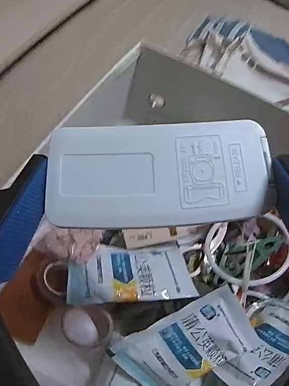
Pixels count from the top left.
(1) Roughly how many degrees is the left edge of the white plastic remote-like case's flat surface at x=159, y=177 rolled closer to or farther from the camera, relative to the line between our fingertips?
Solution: 1° farther
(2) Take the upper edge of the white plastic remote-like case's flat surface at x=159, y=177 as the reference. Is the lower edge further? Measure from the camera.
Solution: nope
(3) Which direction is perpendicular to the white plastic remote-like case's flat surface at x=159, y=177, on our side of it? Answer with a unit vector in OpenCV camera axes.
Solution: (-0.04, -0.16, -0.99)
